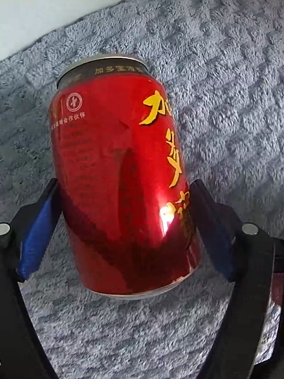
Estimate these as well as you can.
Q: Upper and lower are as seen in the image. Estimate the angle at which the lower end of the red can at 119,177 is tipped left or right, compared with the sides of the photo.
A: 12° right.
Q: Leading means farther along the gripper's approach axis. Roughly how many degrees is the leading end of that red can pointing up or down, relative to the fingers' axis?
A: 63° up.
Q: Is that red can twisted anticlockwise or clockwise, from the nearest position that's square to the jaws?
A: Anticlockwise.
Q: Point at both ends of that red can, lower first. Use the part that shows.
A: 146,293 and 95,57
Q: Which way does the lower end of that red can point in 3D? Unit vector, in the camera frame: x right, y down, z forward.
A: x=0.21, y=0.97, z=0.07
